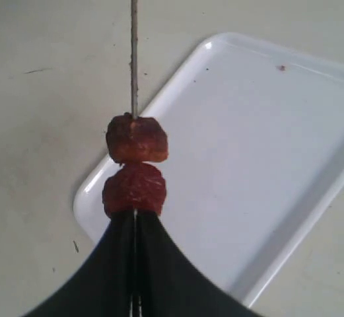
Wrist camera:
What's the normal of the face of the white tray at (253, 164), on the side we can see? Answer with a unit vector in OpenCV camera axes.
[-0.36, -0.42, -0.83]

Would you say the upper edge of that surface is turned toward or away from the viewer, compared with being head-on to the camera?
Away

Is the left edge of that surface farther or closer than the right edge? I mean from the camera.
Farther

